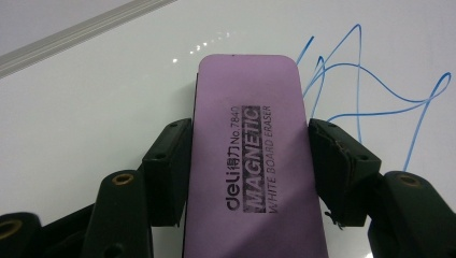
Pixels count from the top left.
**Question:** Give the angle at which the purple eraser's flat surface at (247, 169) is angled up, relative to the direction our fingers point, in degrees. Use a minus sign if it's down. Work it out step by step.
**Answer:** Normal (right, down, forward): x=0.01, y=-0.43, z=-0.90
Fingers: x=0.00, y=-0.30, z=0.95
Result: 43

